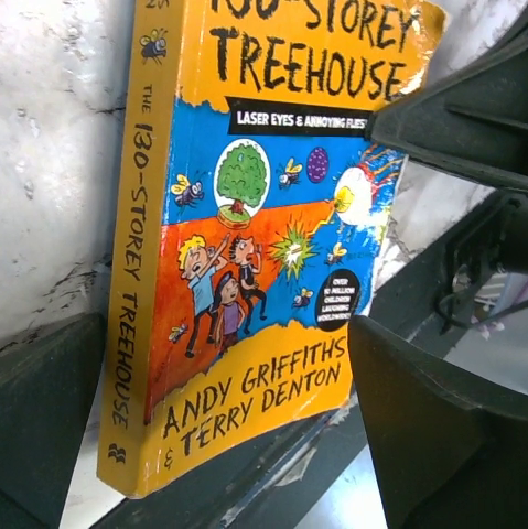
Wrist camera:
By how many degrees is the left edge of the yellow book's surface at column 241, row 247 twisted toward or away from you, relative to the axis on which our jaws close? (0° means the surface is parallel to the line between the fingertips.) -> 43° toward me.
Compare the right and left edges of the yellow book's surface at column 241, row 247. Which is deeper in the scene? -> The right edge.
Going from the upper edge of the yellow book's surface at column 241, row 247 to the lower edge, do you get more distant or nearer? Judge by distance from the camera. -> More distant.
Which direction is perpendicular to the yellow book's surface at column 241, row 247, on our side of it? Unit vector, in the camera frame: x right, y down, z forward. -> x=0.71, y=0.23, z=-0.66
